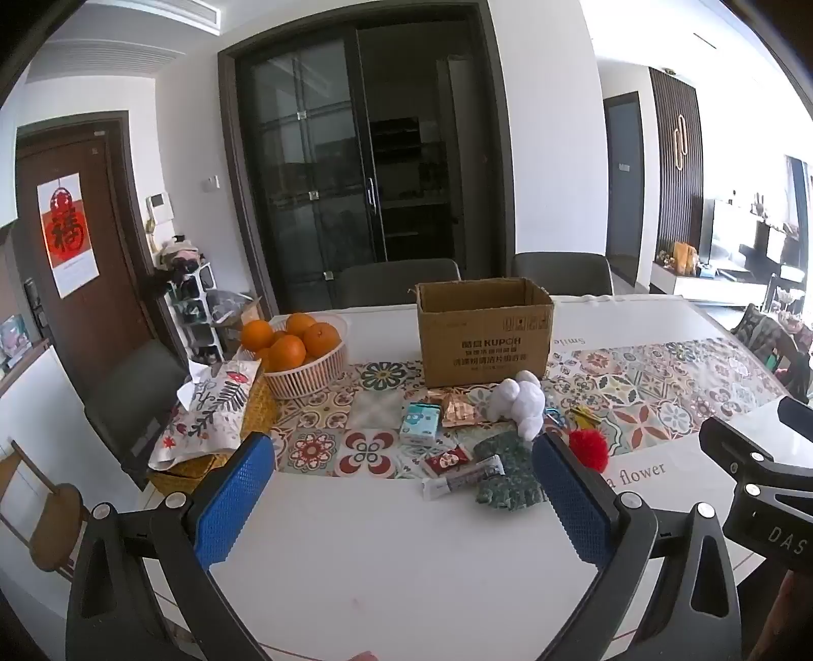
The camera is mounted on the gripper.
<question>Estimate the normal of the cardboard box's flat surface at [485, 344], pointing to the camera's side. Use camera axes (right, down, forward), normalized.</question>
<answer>(-0.02, 0.48, -0.88)</answer>
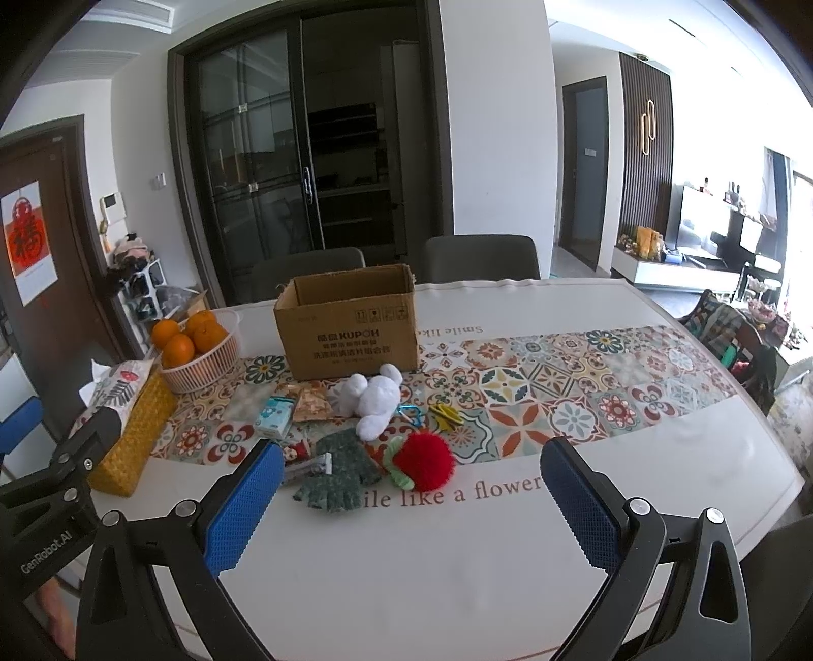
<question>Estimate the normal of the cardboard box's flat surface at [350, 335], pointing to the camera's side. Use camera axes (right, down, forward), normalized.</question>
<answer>(0.06, 0.52, -0.85)</answer>
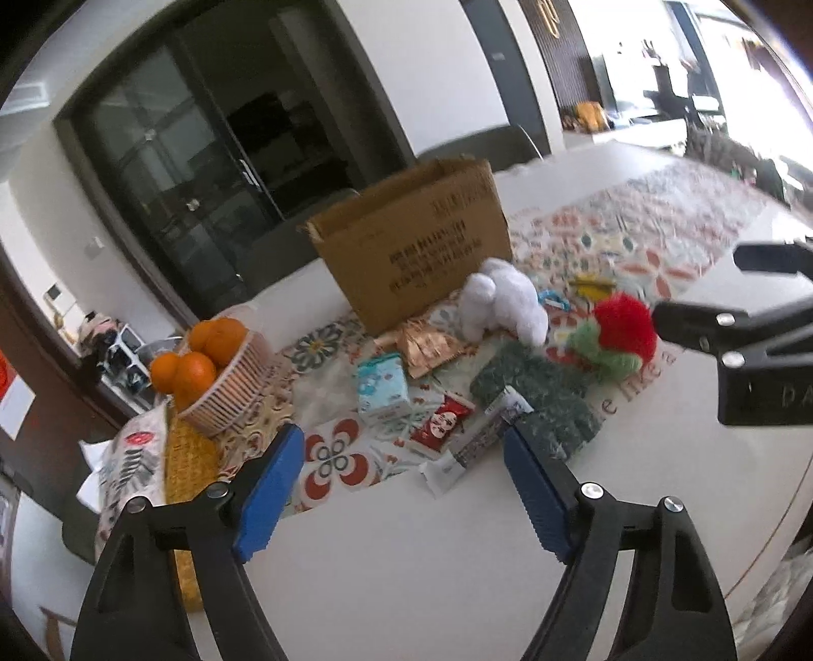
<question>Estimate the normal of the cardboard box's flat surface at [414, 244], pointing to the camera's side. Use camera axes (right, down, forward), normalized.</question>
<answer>(0.32, 0.54, -0.78)</answer>
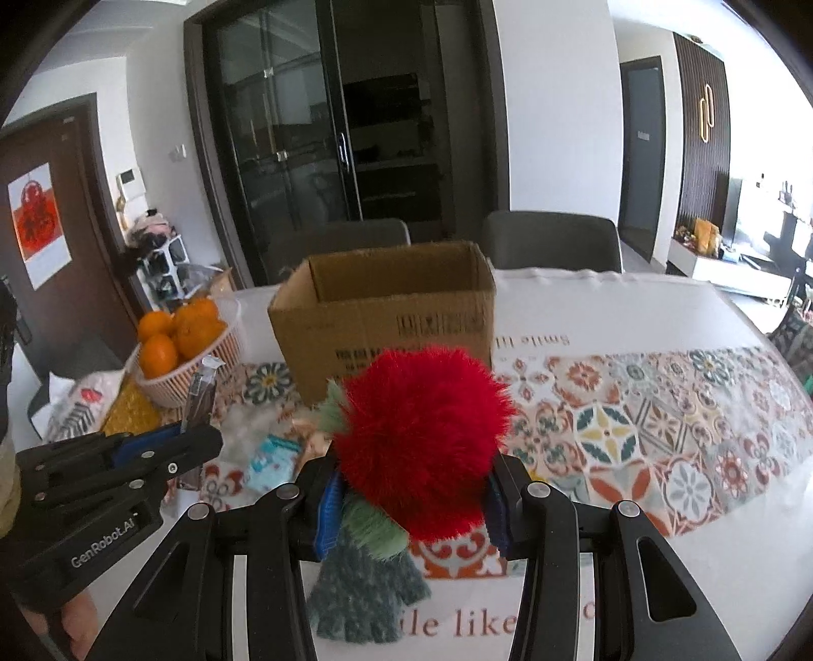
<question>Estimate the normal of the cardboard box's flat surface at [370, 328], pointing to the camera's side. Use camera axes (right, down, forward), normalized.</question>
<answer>(-0.07, 0.57, -0.82)</answer>
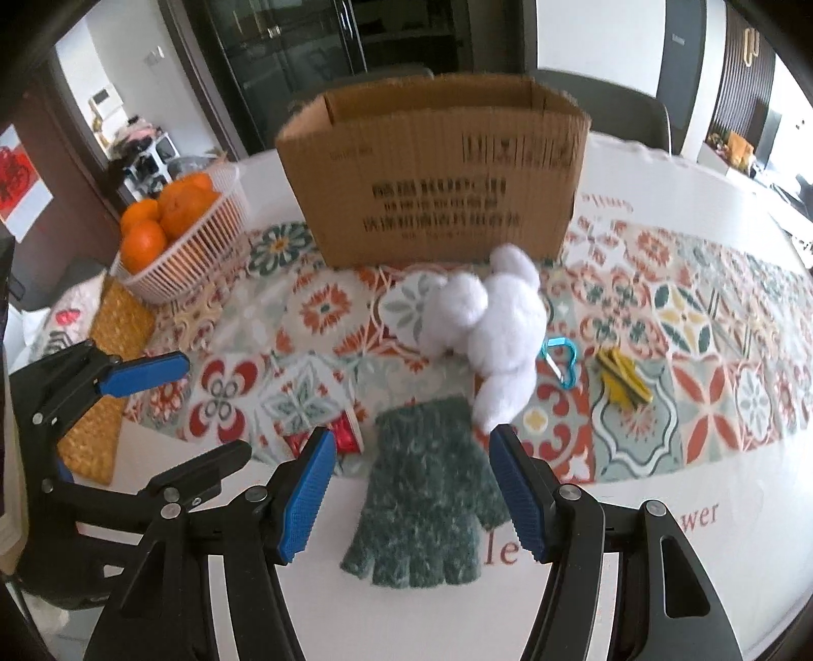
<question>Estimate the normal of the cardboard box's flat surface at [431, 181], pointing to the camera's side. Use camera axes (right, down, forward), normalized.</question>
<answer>(-0.06, 0.86, -0.51)</answer>
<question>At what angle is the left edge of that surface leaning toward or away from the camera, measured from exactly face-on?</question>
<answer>1 deg away</answer>
